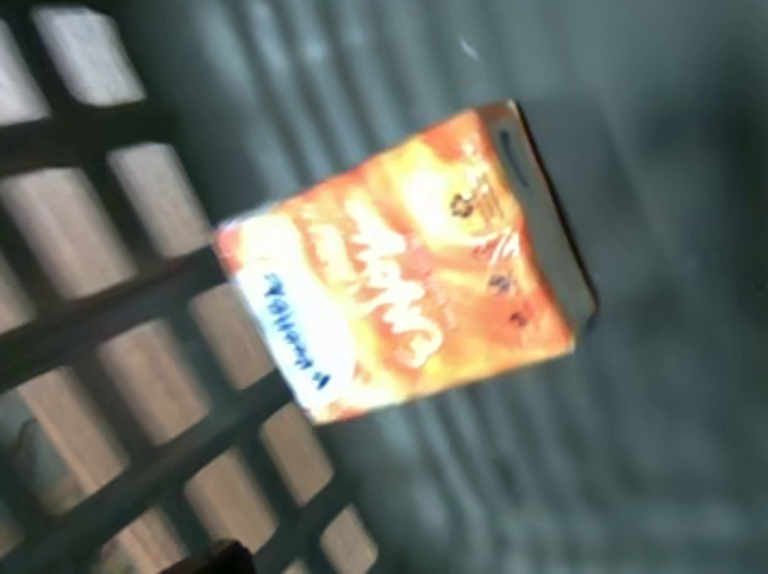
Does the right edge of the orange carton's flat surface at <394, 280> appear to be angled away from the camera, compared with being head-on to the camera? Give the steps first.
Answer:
Normal (right, down, forward): (-0.52, 0.27, -0.81)
Result: No
